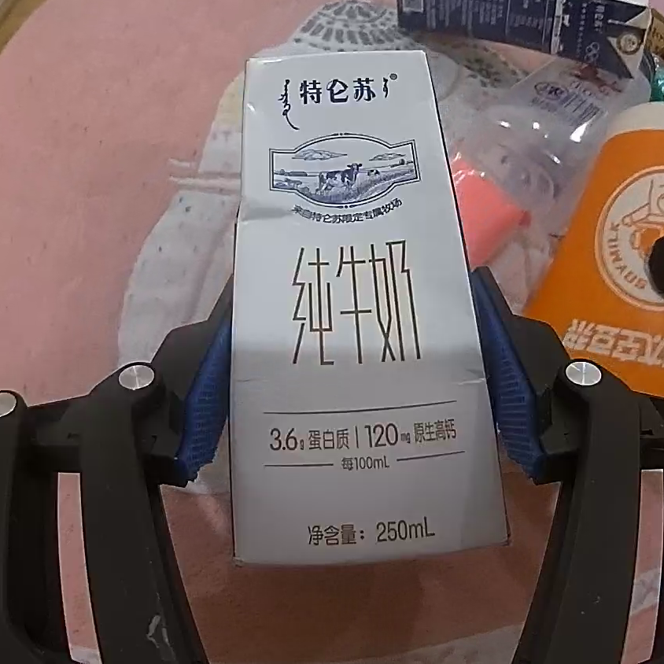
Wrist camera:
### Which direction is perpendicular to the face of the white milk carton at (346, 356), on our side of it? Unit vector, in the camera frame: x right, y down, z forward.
[-0.03, -0.19, -0.98]

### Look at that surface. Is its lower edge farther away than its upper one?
no

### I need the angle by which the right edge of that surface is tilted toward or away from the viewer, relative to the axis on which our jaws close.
1° away from the viewer

